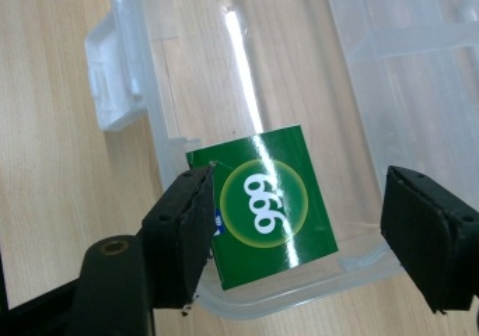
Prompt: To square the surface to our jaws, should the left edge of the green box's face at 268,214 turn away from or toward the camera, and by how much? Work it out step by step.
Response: Normal (right, down, forward): [0.07, -0.15, -0.99]
Line between the fingertips: [0.99, 0.01, -0.10]
Result: Turn it 9 deg away from the camera.

